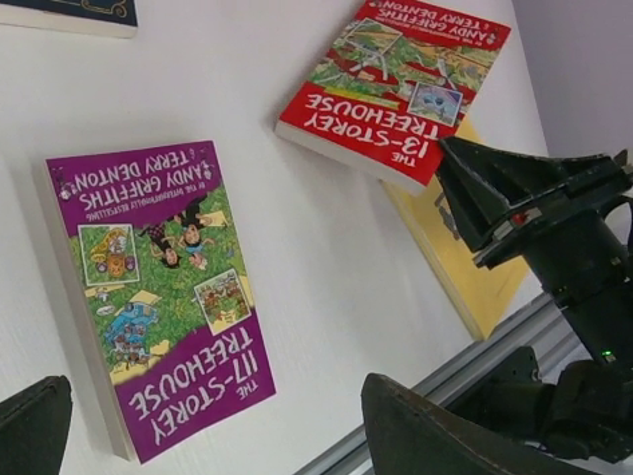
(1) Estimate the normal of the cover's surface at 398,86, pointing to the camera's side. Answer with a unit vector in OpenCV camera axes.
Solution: x=0.12, y=-0.58, z=-0.81
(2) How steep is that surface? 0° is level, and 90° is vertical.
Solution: 41 degrees
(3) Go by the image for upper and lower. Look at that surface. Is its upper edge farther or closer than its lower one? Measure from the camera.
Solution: farther
